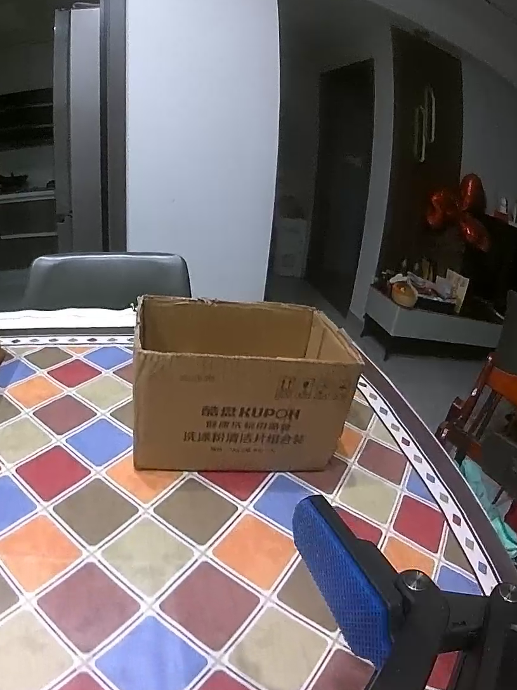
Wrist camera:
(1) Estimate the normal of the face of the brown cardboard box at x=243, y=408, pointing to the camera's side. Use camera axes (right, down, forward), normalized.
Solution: (0.21, 0.46, -0.86)
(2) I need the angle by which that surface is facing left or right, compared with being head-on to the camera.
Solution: Right by 12°
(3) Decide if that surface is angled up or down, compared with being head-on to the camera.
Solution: Down
